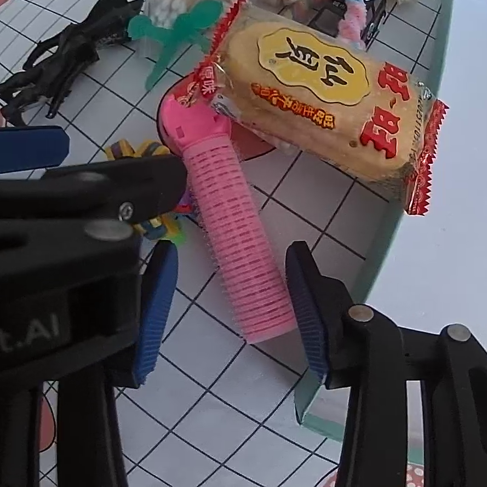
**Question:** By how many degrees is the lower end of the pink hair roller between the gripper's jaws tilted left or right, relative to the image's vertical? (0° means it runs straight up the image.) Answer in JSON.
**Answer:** {"direction": "right", "degrees": 18}

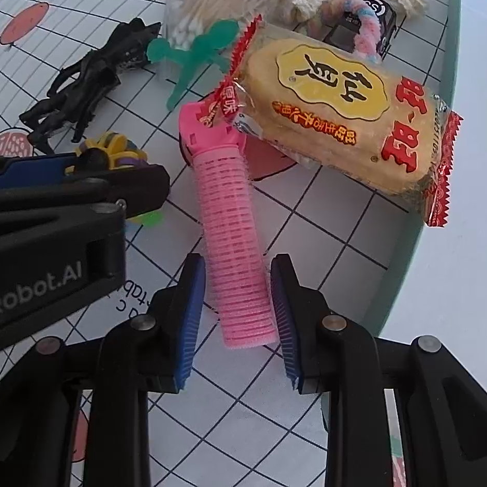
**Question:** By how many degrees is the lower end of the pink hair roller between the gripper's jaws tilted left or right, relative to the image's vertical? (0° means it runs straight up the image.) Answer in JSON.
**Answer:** {"direction": "right", "degrees": 11}

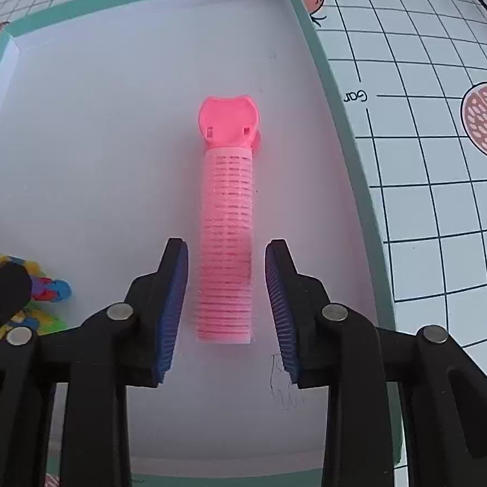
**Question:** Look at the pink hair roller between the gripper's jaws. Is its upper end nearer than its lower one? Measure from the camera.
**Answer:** Nope

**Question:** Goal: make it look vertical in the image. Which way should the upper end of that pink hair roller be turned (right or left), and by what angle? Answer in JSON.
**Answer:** {"turn": "left", "degrees": 1}

